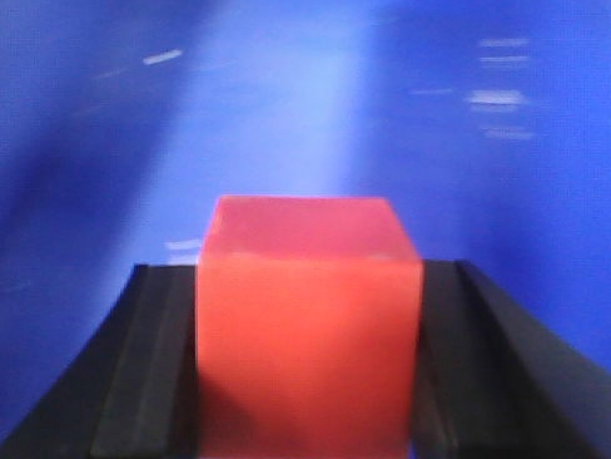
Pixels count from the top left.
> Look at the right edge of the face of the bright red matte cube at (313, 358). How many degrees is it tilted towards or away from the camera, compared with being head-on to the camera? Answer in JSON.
{"direction": "away", "degrees": 5}
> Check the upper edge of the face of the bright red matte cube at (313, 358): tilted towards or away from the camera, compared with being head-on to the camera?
Towards
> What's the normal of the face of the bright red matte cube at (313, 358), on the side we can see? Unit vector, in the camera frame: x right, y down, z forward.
x=0.06, y=0.36, z=-0.93
